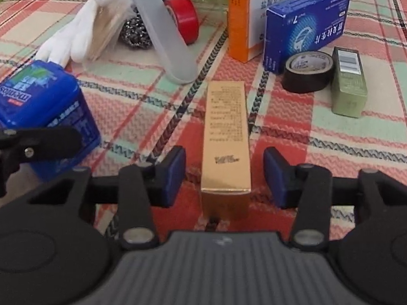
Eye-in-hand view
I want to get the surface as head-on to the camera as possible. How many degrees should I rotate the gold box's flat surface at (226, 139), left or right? 0 degrees
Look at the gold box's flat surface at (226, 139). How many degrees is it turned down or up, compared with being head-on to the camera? 38 degrees up
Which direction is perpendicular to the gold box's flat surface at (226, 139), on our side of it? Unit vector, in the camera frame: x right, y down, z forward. (-0.06, -0.58, -0.81)
